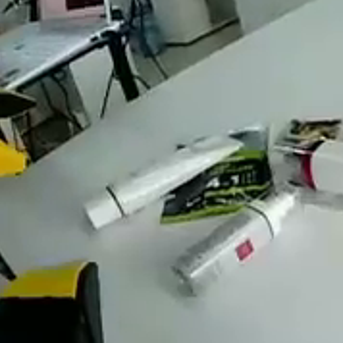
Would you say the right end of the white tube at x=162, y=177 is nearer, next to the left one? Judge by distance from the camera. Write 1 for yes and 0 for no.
0
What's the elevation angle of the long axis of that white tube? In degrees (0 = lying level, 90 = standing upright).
2 degrees
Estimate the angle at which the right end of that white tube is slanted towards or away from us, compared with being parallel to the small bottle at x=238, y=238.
Towards by 3 degrees
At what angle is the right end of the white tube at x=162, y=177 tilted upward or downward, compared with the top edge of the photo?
Up by 29 degrees
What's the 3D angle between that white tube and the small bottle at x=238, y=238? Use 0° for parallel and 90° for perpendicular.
3 degrees
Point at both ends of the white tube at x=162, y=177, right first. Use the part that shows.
x=237, y=135 and x=88, y=218
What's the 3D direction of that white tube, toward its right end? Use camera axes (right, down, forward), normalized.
x=0.83, y=-0.47, z=0.29
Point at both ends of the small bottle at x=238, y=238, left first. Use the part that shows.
x=180, y=281 and x=295, y=193
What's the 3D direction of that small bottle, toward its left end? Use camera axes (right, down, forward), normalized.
x=-0.81, y=0.48, z=-0.34
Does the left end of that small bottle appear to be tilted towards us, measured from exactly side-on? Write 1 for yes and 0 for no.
1
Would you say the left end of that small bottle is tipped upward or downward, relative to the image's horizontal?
Down
